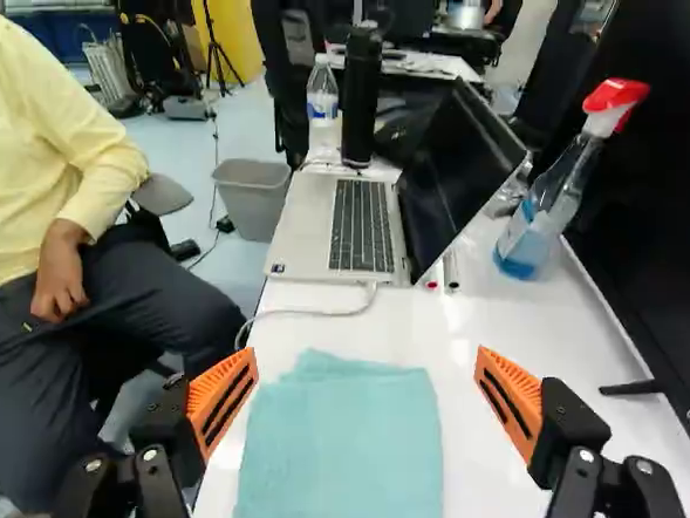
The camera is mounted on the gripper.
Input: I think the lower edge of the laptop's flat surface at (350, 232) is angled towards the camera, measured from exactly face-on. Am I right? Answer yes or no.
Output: Yes
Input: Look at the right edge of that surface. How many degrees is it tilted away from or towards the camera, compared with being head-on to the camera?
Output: 5 degrees away
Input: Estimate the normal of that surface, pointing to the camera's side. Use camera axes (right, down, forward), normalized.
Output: x=0.04, y=-0.73, z=-0.68
